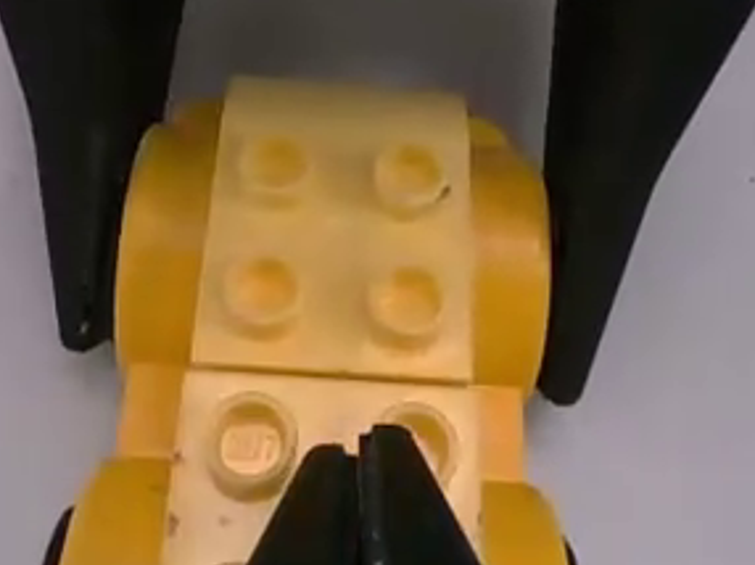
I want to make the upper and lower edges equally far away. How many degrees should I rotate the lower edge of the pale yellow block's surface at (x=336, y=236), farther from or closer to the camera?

Turn it farther from the camera by 26°.

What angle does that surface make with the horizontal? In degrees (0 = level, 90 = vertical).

1°.

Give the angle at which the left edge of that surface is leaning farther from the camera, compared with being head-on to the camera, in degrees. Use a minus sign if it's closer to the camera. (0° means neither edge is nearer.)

-3

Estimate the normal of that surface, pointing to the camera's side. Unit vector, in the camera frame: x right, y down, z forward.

[0.07, -0.41, -0.91]

